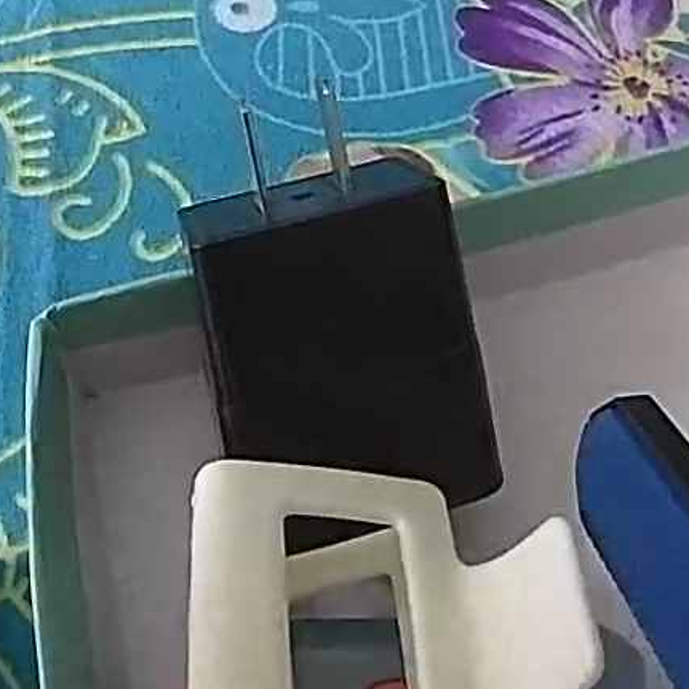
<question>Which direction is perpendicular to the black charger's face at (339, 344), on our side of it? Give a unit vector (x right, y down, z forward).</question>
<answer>(0.21, 0.26, -0.94)</answer>
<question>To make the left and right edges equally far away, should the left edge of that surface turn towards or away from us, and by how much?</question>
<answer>turn it 13° away from us</answer>
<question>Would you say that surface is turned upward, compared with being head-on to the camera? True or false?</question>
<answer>false</answer>
